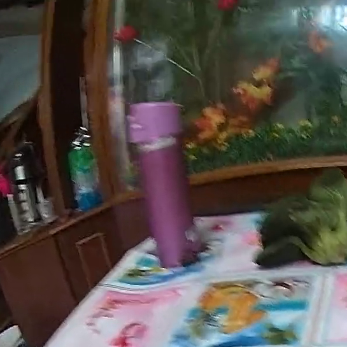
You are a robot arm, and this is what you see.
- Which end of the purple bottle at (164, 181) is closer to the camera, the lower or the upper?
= upper
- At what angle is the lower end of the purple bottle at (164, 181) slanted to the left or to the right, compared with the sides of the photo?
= right by 9°
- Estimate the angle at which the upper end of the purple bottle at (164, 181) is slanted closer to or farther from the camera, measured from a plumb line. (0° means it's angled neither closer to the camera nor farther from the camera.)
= closer by 1°
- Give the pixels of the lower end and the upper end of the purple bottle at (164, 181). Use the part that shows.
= (181, 266) and (153, 97)
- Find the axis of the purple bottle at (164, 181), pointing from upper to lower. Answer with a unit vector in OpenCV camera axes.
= [0.23, 0.97, 0.12]
